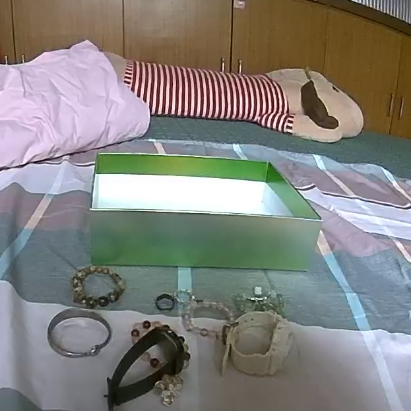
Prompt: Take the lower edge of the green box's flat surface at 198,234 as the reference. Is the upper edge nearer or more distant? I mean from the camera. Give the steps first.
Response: Normal (right, down, forward): x=0.18, y=0.40, z=-0.90
Result: Nearer.

